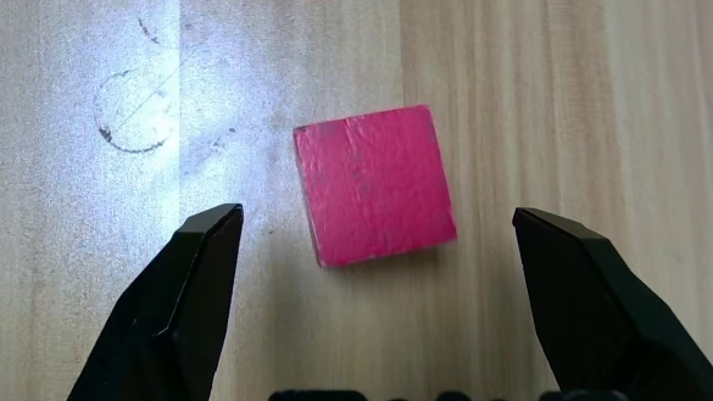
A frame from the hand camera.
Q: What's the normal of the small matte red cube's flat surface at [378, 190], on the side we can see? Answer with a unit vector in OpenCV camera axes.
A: x=0.10, y=-0.10, z=-0.99
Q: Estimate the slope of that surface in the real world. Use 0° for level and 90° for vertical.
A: 1 degree
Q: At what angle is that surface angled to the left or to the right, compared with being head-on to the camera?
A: right by 8 degrees
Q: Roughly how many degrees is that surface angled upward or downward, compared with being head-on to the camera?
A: up by 7 degrees
